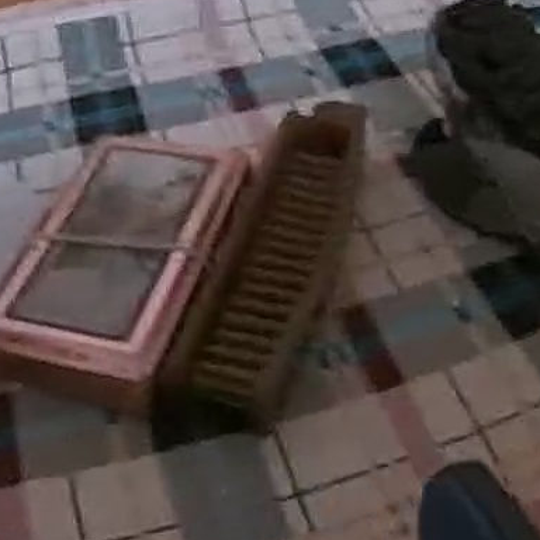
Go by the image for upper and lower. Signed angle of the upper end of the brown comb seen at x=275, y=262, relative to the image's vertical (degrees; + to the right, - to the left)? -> 21
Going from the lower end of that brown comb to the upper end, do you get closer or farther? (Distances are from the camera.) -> Farther
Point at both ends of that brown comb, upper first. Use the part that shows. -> x=337, y=97 and x=208, y=425
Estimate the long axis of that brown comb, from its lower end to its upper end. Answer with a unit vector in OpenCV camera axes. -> [0.27, -0.68, 0.68]
